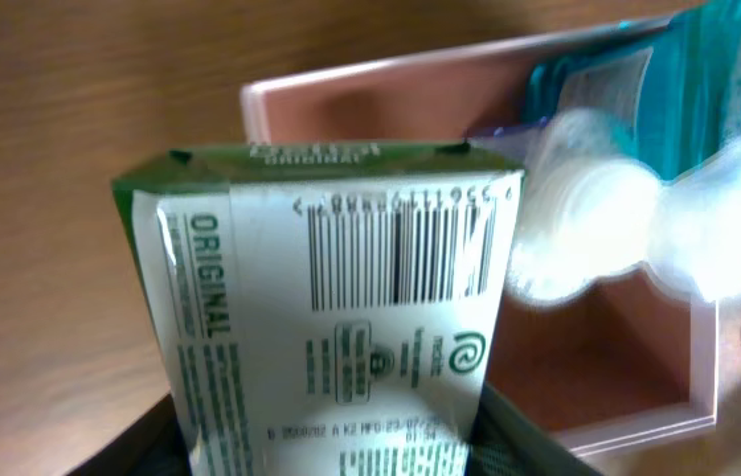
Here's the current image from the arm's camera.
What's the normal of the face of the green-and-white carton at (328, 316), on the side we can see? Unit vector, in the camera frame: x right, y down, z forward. x=0.14, y=0.42, z=-0.89
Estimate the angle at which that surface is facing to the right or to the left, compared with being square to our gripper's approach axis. Right by 4 deg
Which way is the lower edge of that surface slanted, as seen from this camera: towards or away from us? Away
